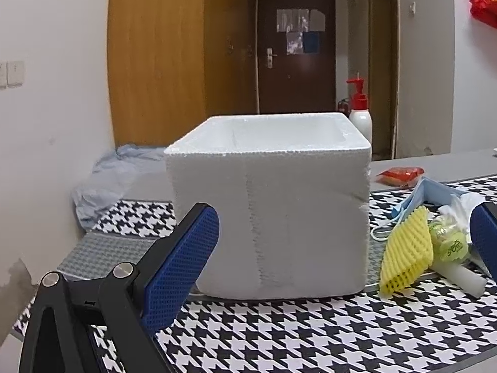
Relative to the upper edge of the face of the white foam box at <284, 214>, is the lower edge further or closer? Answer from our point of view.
further
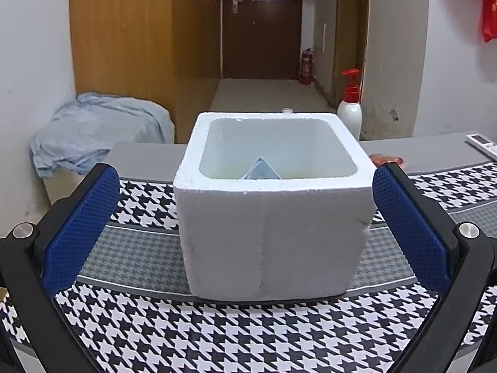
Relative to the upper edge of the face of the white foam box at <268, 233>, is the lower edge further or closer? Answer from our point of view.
further
